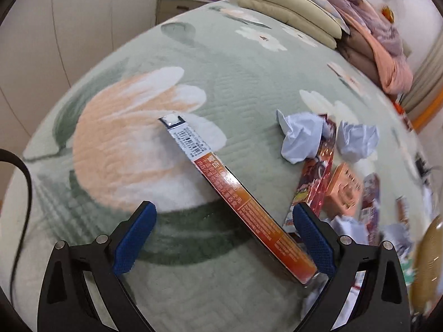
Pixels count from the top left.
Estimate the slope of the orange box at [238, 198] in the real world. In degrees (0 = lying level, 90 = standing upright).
2°

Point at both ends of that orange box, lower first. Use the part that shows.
[312, 278] and [166, 112]

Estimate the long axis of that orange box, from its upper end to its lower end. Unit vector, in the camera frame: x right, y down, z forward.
(0.64, 0.73, -0.25)

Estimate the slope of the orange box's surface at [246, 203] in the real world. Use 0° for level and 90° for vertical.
5°

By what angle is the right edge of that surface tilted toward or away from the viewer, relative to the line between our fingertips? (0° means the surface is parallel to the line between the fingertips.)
9° away from the viewer

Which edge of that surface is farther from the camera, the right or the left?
the right edge

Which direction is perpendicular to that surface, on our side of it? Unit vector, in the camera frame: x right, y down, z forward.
(0.16, -0.43, -0.89)

